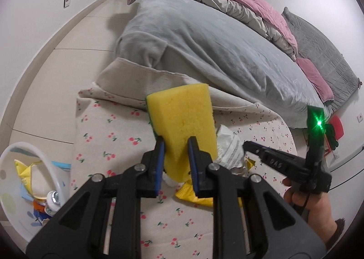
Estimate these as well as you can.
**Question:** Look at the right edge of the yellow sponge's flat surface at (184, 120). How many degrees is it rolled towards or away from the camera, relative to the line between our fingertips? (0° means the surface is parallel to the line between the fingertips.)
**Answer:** Away from the camera by 28 degrees.

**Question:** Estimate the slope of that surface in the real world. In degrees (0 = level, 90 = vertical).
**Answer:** 36 degrees.

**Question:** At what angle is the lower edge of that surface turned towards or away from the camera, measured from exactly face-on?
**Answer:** Away from the camera by 7 degrees.

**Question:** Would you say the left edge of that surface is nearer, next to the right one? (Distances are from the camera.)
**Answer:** Yes.

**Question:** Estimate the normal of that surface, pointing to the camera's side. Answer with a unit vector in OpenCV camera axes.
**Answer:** [0.52, 0.16, -0.84]

